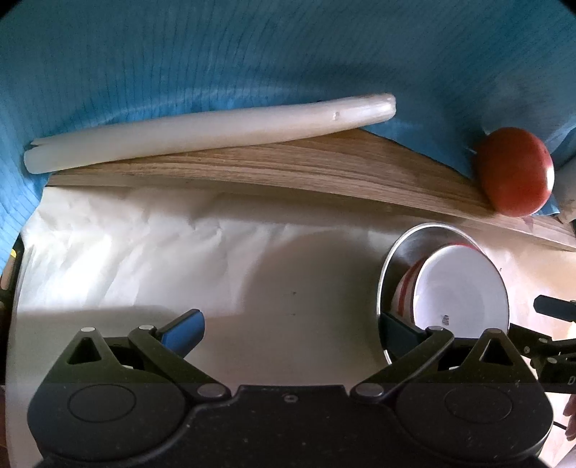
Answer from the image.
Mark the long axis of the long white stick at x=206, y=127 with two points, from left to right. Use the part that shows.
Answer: x=26, y=173 and x=395, y=124
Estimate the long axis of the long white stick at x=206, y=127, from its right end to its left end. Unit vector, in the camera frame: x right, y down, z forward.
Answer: (-0.96, 0.14, -0.24)
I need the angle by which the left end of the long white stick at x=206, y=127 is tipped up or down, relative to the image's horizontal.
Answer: Down by 8°.
